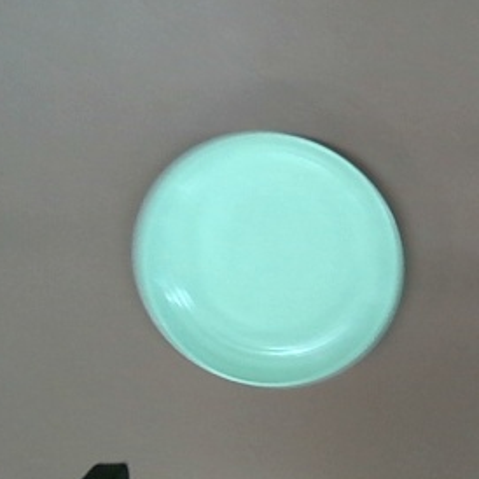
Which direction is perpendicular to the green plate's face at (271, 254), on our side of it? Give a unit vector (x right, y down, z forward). (-0.19, 0.23, -0.95)
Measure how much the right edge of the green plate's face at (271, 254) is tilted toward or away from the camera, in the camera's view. 9° toward
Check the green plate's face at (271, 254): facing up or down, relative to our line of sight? down
